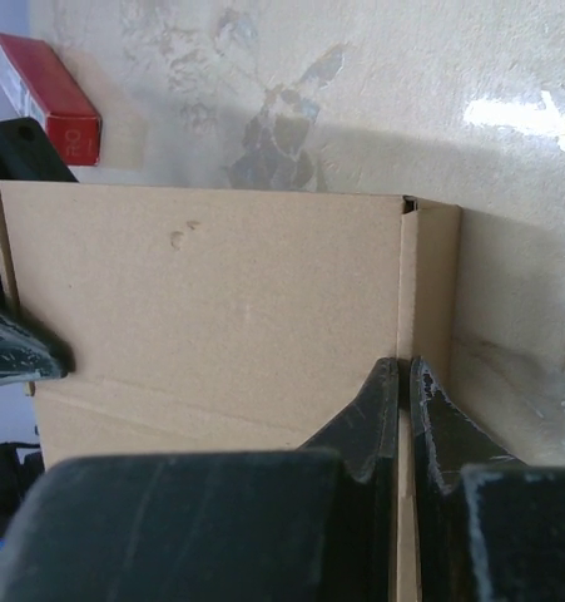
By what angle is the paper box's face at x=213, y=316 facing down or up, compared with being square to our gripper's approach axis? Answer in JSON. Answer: {"direction": "up", "degrees": 37}
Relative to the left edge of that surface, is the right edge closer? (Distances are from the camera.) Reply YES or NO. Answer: YES
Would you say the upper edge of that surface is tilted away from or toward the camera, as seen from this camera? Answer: toward
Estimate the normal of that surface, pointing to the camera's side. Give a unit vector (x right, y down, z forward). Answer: [-0.58, 0.20, -0.79]
